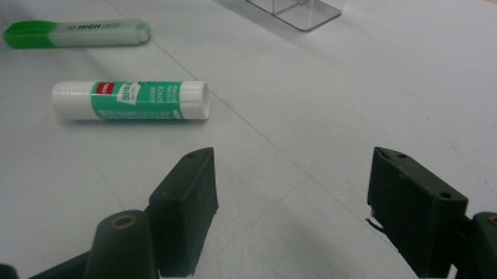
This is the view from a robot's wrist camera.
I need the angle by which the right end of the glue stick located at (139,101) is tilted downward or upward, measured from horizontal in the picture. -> 1° down
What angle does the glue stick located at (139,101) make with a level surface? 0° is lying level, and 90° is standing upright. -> 1°
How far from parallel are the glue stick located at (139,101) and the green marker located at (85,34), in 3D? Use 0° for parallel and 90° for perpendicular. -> 2°
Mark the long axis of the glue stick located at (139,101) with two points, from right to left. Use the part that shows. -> (209,102) and (52,99)
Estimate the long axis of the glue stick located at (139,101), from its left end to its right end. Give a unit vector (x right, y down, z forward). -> x=1.00, y=0.02, z=-0.06
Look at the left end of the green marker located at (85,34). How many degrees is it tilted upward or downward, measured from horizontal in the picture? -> 0°
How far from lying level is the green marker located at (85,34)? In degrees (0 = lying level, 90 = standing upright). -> 0°
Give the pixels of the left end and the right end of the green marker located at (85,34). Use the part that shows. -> (1,33) and (150,33)
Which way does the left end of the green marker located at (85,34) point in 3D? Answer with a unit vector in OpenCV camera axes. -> x=-1.00, y=0.01, z=0.06
